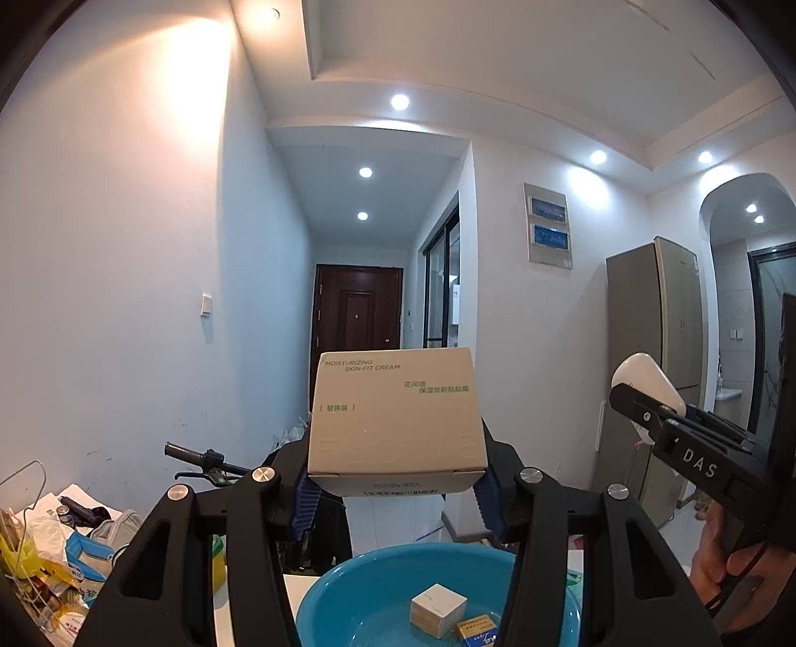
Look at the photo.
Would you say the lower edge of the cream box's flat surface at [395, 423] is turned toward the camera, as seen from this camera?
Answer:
Yes
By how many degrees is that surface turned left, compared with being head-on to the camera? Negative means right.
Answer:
3
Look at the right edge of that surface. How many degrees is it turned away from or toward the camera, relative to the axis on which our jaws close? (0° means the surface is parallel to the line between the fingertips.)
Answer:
Toward by 4 degrees
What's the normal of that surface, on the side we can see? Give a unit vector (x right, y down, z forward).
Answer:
x=-0.04, y=-0.60, z=-0.80
